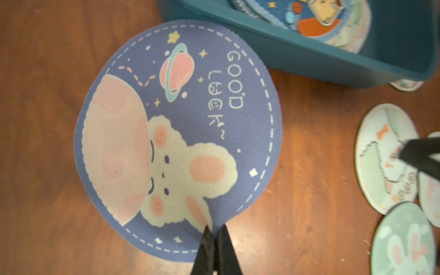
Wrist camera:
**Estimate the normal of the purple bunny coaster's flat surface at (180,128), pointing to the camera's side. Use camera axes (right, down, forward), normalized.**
(-0.17, -0.02, -0.98)

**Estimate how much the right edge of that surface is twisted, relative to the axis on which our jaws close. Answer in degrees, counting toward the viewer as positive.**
11

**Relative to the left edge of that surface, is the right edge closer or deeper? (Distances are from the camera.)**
closer

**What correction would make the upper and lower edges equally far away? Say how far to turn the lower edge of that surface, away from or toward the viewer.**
turn it 4° away from the viewer

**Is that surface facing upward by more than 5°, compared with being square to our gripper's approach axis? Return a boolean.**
true

